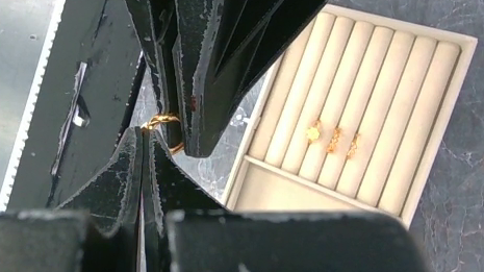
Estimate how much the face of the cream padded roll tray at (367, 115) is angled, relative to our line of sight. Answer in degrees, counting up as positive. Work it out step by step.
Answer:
Normal (right, down, forward): (-0.18, -0.04, -0.98)
Result: 5
